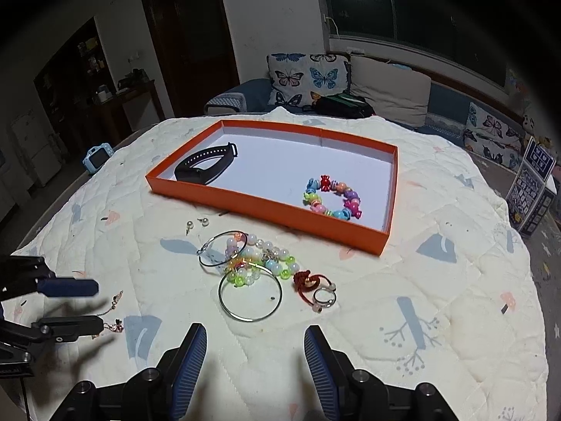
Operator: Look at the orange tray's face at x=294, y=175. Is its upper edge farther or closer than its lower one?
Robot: farther
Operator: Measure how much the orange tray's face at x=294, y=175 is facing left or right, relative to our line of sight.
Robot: left by 2°
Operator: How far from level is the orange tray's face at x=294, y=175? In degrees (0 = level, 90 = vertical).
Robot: 2°
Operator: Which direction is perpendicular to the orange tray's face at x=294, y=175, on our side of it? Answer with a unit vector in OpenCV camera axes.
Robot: [-0.05, -0.74, -0.67]
